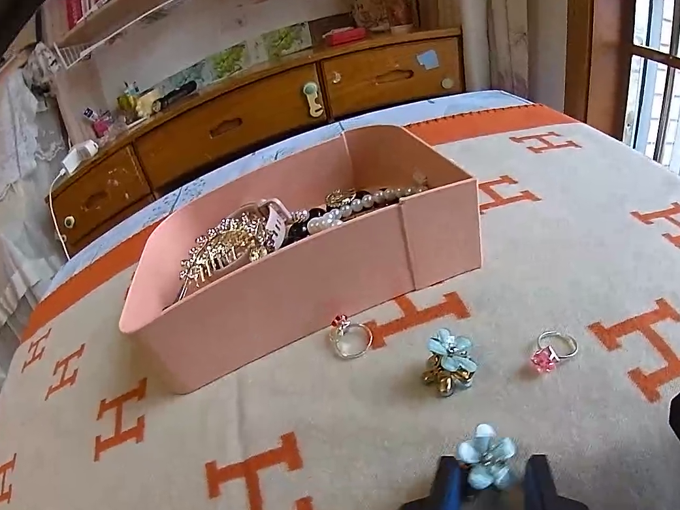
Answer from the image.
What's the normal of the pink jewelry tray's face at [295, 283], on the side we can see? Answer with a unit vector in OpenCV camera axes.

x=0.21, y=0.48, z=-0.85

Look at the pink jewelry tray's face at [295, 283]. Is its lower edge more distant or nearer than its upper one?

more distant

